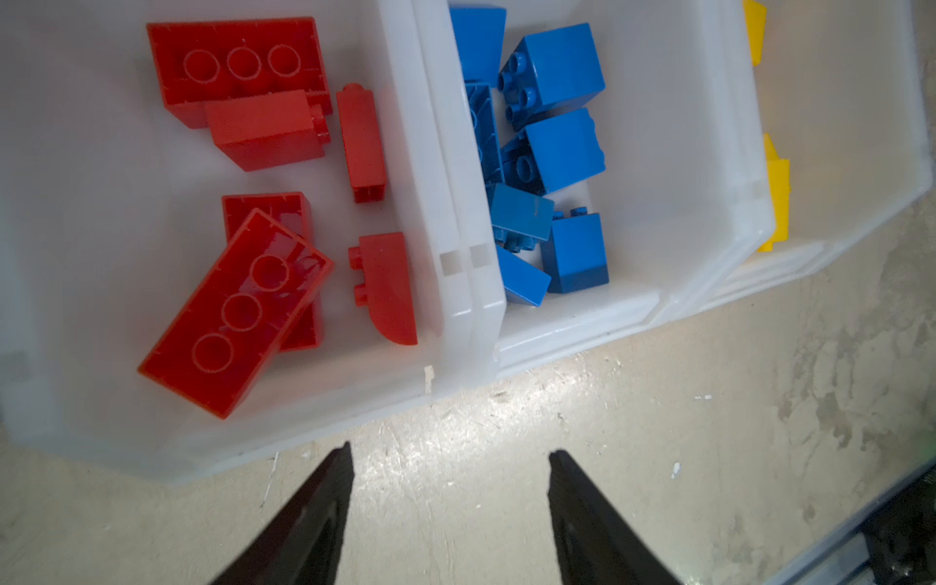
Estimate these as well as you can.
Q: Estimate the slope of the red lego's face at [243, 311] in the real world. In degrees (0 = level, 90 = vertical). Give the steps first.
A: Normal (right, down, forward): (0.34, 0.00, -0.94)
Up: (0.28, 0.03, -0.96)
Result: 4 deg
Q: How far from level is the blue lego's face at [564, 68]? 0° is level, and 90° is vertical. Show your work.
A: Normal (right, down, forward): (0.28, 0.03, -0.96)
Up: (0.28, 0.03, -0.96)
Result: 0 deg
